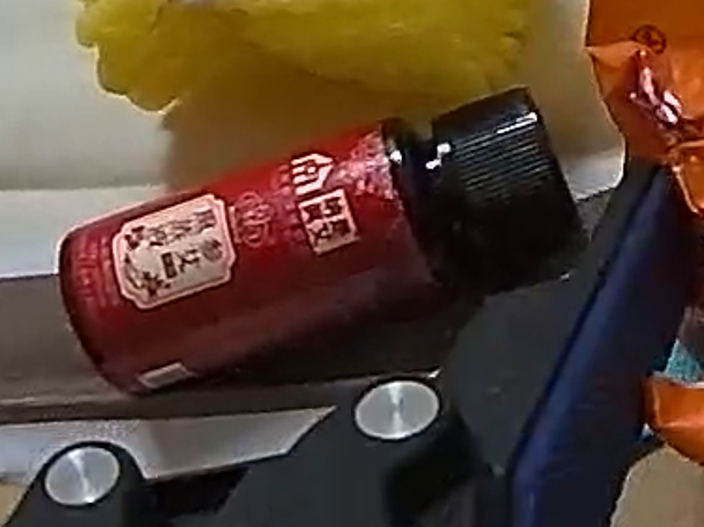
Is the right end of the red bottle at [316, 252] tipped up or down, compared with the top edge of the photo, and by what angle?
up by 16°

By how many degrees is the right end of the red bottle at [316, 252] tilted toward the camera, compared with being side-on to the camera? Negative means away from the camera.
11

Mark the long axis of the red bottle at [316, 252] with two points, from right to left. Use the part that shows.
[567, 176] and [69, 321]

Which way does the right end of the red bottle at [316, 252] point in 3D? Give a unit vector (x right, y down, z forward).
[0.94, -0.30, -0.16]

